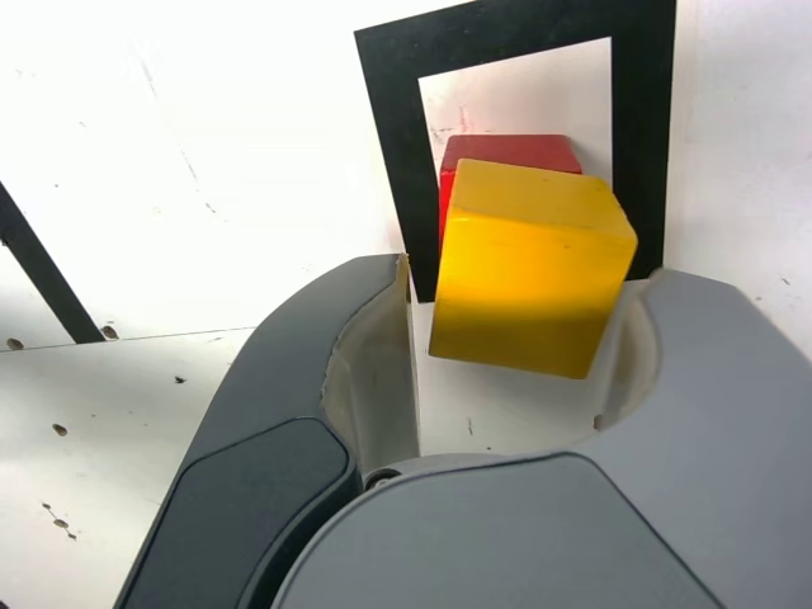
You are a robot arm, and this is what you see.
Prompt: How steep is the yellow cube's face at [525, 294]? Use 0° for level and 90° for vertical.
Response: 8°

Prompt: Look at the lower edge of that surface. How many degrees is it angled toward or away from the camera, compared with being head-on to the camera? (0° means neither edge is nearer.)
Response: away by 24°

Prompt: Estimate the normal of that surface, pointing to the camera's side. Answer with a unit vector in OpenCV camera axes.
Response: x=-0.22, y=0.43, z=-0.88

